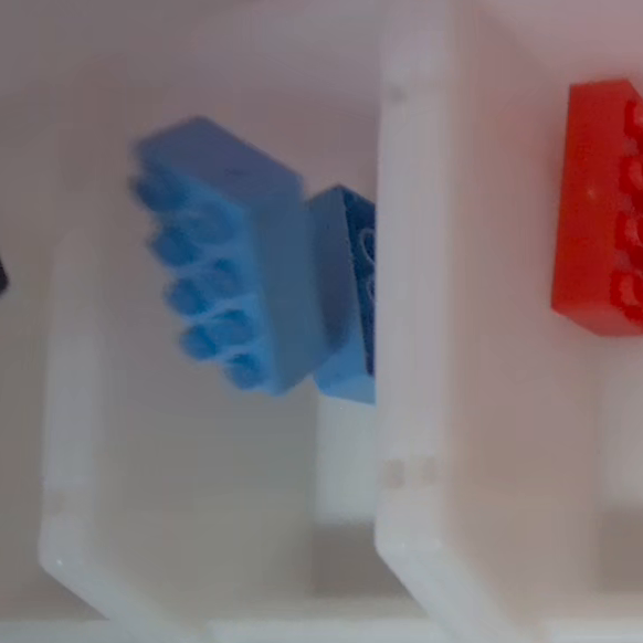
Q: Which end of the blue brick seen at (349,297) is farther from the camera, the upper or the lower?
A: upper
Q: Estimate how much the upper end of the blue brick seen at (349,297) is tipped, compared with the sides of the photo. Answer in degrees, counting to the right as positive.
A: -1
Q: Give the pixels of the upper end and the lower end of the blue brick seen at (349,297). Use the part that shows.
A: (346,187) and (351,403)
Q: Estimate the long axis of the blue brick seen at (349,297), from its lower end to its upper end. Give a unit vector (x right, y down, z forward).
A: x=0.02, y=-0.90, z=0.43
